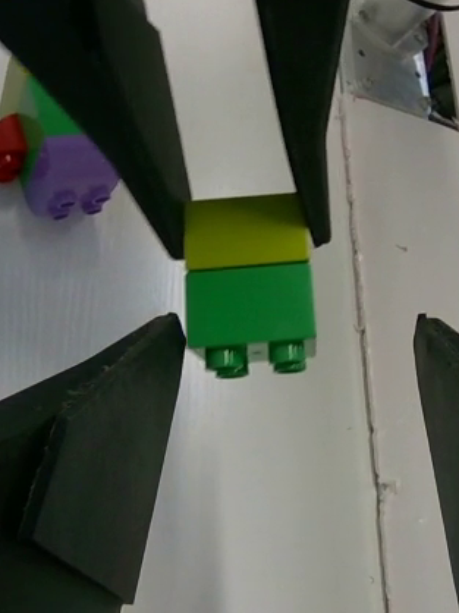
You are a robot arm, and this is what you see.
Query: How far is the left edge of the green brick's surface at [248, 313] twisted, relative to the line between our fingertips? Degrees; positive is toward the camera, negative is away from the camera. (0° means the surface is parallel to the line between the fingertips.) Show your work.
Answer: Normal (right, down, forward): [-0.15, -0.22, -0.96]
Line between the fingertips: [0.99, 0.00, -0.16]
Result: 0
